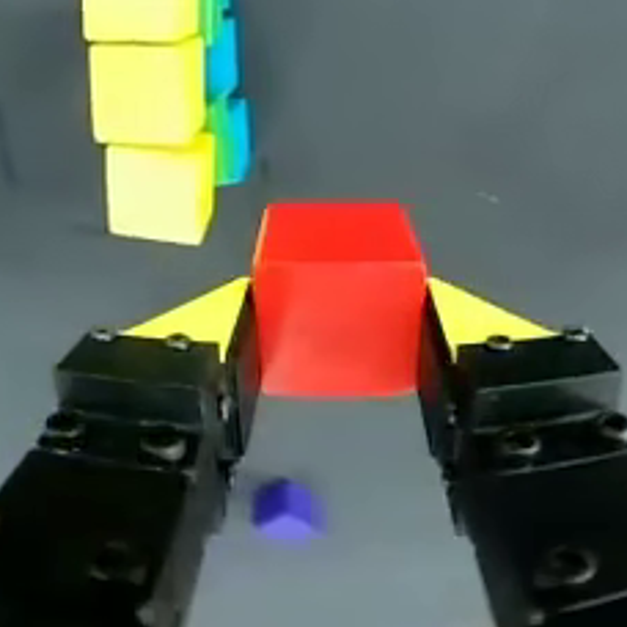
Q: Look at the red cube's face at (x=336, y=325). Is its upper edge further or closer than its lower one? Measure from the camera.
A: Closer
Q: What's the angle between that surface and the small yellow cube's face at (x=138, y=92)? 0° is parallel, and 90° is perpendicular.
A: 5 deg
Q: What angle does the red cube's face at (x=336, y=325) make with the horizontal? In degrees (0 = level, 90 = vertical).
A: 4 deg
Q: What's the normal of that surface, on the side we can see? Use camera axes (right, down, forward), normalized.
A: x=-0.04, y=0.52, z=-0.85
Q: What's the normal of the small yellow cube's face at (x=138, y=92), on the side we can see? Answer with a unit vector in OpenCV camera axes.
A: x=0.04, y=0.54, z=-0.84
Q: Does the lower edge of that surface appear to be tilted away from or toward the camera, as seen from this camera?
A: Away
